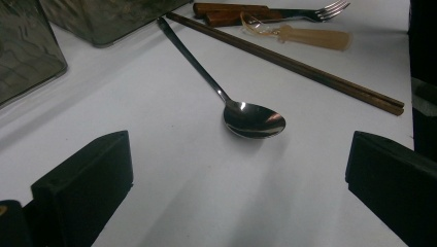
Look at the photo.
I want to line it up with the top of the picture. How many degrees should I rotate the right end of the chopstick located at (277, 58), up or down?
Turn it up by 22 degrees.
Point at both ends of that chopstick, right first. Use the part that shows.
(403, 111) and (166, 13)
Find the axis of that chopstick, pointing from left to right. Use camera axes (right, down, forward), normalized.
[0.88, 0.44, -0.19]
